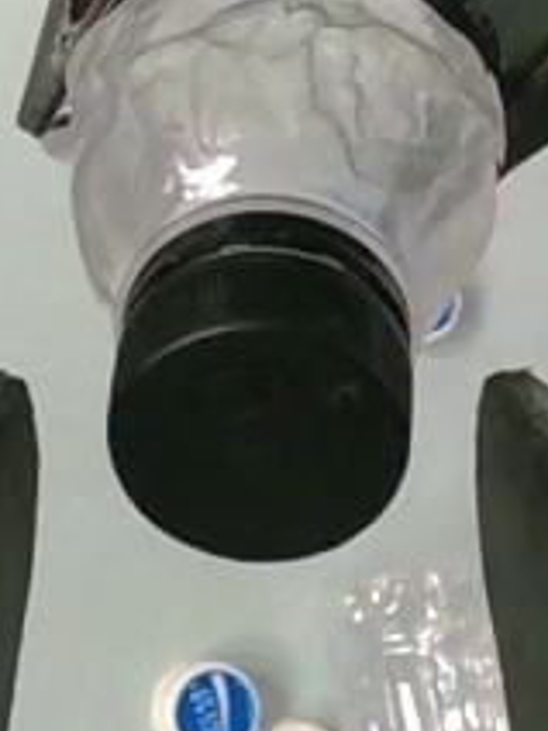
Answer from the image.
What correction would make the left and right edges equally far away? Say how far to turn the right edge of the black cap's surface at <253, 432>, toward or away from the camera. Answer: turn it away from the camera by 2°
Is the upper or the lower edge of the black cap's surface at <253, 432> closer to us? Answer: the upper edge
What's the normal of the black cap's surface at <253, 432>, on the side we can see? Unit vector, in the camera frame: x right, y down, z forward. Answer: [-0.01, 0.53, -0.85]
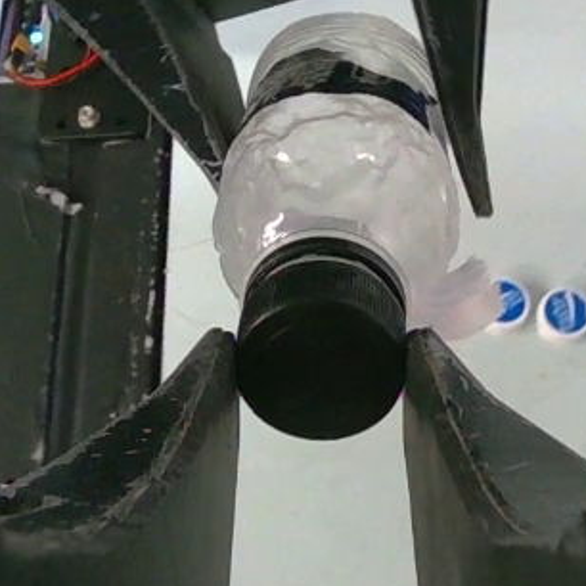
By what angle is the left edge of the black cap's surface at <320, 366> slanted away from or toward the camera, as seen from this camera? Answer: toward the camera by 4°
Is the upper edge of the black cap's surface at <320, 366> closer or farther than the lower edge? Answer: closer
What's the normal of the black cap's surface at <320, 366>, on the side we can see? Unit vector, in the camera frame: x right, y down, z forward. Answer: [0.02, 0.43, -0.90]
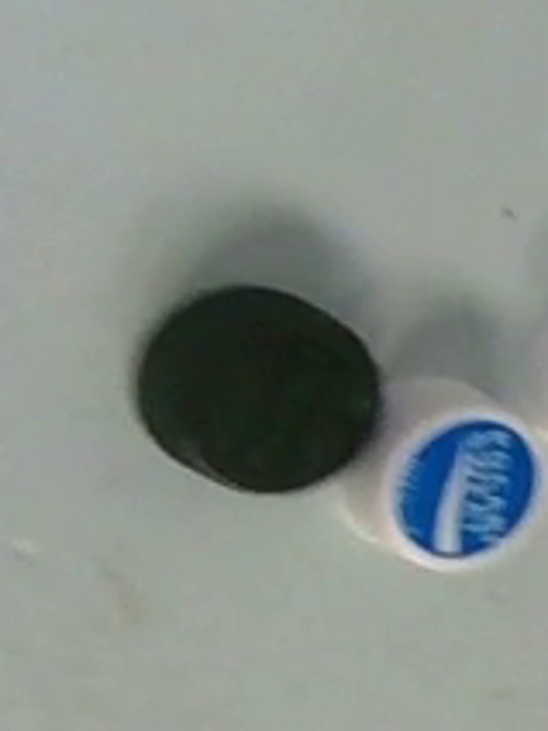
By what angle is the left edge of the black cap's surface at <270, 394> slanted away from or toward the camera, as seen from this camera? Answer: toward the camera by 27°
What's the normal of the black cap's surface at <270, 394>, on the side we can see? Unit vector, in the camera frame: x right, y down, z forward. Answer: [0.44, 0.18, -0.88]
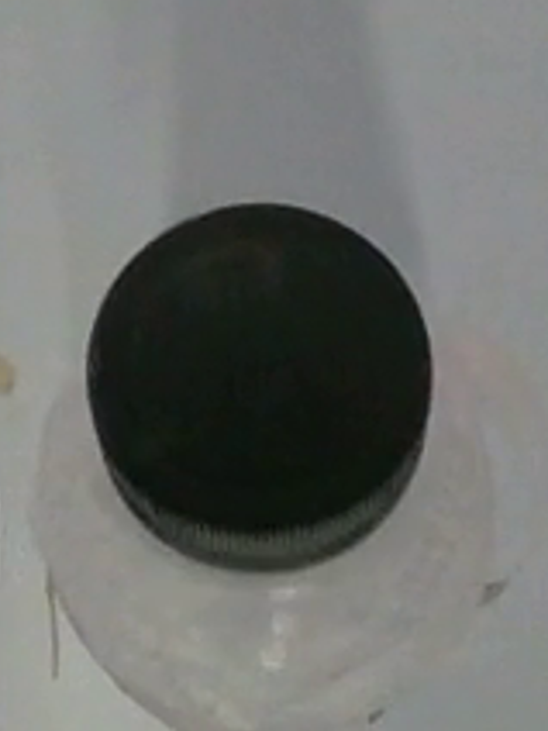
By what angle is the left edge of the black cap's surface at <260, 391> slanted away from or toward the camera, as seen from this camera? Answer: toward the camera by 4°
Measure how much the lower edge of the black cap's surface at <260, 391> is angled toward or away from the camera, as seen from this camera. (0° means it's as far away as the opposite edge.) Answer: away from the camera by 1°
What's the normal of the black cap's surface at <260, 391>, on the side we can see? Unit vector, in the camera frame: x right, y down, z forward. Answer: [0.08, 0.00, -1.00]
